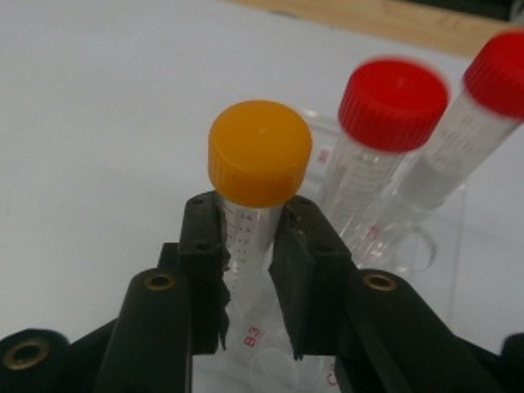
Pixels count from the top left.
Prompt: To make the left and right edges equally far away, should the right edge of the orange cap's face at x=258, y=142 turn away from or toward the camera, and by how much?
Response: Turn it 5 degrees toward the camera

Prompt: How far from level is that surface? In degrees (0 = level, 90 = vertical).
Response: 6 degrees

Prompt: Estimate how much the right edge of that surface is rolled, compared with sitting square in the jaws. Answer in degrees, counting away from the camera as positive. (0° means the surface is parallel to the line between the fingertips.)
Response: -2

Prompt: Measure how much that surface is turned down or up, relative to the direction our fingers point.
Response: 45 degrees up

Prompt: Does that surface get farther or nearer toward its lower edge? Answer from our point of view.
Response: Nearer

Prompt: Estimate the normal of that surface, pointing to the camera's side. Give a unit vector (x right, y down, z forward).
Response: [0.09, -0.47, -0.88]

